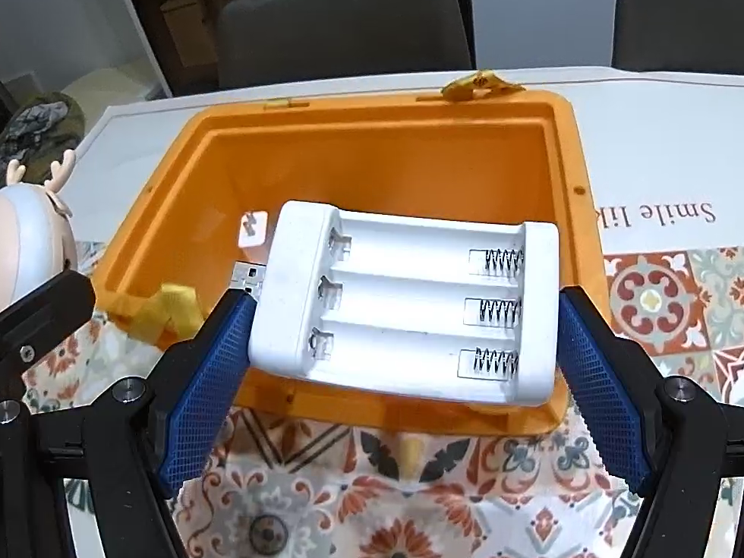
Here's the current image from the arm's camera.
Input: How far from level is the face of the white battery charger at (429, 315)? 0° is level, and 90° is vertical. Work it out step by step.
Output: Normal (right, down, forward): [-0.13, -0.25, -0.96]
Up: [-0.19, -0.55, -0.82]
Result: 19°.
